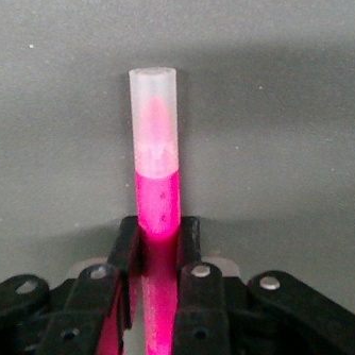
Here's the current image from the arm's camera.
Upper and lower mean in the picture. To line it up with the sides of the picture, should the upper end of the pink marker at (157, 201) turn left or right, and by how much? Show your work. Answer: Ends: upper (151, 68); lower (163, 354)
Result: Turn it 2 degrees right
